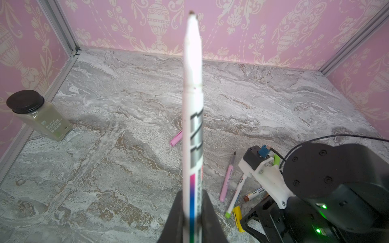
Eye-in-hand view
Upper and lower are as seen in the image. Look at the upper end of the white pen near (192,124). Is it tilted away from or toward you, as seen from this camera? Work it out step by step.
Ends: upper (191,11); lower (193,242)
Axis, lower to upper (right, down, forward): (-0.01, -0.98, -0.19)
Result: Toward
